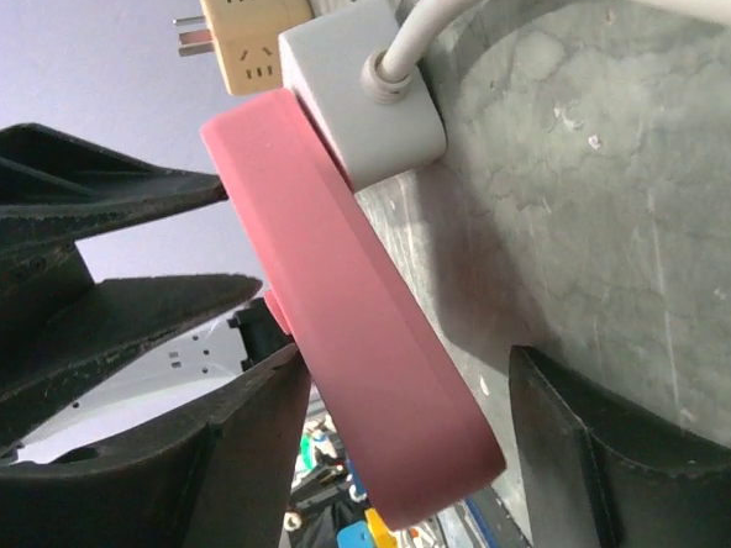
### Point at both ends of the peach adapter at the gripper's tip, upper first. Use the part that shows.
(247, 100) and (447, 507)

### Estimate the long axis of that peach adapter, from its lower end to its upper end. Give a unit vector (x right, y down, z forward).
x=-0.41, y=-0.81, z=0.42

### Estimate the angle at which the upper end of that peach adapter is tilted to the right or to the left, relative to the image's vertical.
left by 26°

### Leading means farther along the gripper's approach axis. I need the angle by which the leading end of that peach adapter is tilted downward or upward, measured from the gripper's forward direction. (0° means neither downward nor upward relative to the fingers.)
up by 17°

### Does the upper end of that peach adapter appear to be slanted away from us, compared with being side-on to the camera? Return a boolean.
true

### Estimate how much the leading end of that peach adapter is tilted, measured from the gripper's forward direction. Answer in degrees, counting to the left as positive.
29

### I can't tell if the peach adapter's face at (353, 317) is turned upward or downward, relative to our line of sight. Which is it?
up

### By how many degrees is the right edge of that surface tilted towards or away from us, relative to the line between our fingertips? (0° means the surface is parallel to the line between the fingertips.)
away by 1°

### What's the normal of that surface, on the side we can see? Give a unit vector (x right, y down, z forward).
x=-0.10, y=-0.42, z=-0.90

